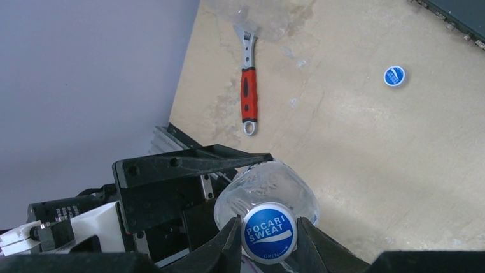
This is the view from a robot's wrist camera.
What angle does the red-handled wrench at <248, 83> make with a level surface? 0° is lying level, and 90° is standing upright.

1°

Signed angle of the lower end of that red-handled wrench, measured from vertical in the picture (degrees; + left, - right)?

-1

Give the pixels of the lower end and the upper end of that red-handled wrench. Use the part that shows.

<249, 135> and <247, 25>

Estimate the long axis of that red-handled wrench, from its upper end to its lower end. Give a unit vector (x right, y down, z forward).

x=0.01, y=1.00, z=-0.06

